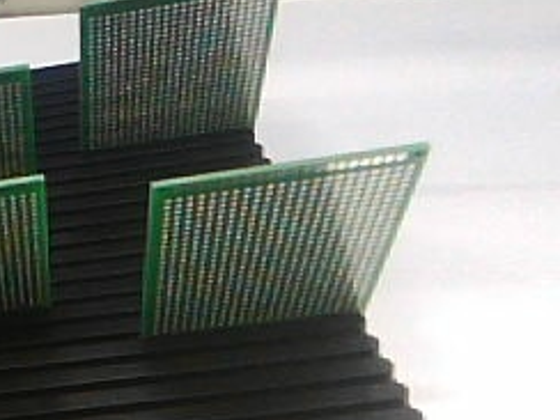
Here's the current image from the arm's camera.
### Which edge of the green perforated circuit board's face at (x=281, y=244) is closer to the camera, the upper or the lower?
Upper.

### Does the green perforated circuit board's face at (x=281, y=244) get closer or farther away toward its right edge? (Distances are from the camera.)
Farther away.

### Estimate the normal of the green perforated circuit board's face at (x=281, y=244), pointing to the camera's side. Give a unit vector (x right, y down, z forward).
[0.30, 0.81, -0.51]

